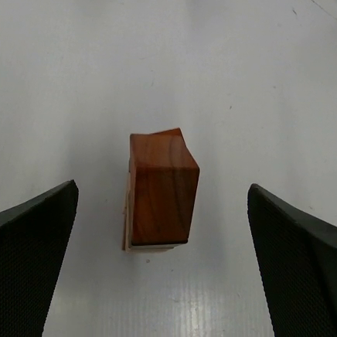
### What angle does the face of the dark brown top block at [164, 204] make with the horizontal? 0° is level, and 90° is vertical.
33 degrees.

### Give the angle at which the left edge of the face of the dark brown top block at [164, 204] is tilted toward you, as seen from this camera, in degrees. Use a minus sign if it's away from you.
7

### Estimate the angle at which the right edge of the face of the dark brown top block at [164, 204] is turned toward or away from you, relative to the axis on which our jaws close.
8 degrees away.

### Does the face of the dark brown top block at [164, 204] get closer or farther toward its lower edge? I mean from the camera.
Farther.

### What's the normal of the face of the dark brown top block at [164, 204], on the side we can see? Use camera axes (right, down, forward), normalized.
[0.12, 0.27, -0.95]

